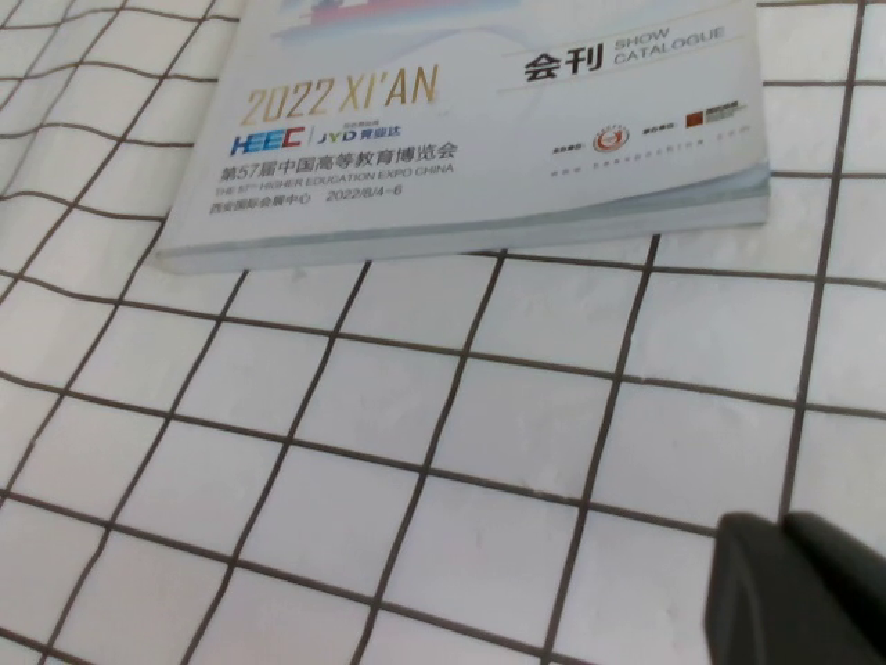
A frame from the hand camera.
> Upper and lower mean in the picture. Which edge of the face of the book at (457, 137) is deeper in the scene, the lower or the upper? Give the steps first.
Normal (right, down, forward): [-0.32, -0.51, -0.80]
Result: upper
